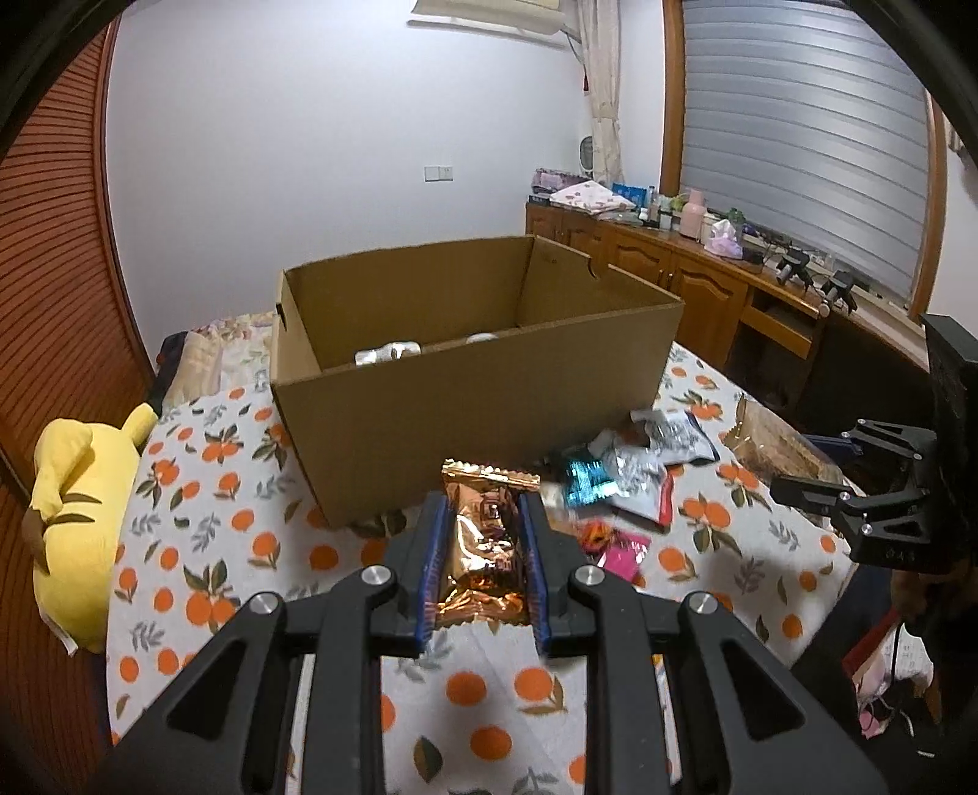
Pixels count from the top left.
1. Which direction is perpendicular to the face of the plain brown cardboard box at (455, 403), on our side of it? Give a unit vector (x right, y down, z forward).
x=0.46, y=0.57, z=-0.68
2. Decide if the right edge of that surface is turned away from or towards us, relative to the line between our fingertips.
Away
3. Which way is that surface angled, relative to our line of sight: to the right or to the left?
Right
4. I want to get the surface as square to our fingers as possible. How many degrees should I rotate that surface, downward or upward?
Turn it up by 25 deg
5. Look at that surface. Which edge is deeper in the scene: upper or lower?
Lower
